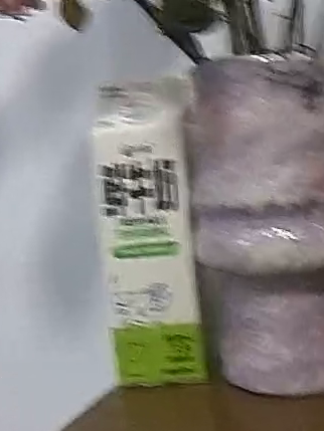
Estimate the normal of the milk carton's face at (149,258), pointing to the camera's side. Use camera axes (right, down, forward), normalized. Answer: (-0.21, 0.12, -0.97)
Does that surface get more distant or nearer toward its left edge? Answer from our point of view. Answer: More distant.
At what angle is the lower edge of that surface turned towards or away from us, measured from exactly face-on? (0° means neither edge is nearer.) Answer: Away by 10 degrees.
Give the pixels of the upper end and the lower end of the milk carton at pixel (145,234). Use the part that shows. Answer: (134,83) and (164,385)
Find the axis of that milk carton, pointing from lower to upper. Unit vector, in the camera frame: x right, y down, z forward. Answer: (-0.10, -0.99, -0.09)
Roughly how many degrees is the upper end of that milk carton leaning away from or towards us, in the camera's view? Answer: Towards by 7 degrees.
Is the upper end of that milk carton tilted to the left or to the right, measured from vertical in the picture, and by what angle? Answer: Left by 6 degrees.
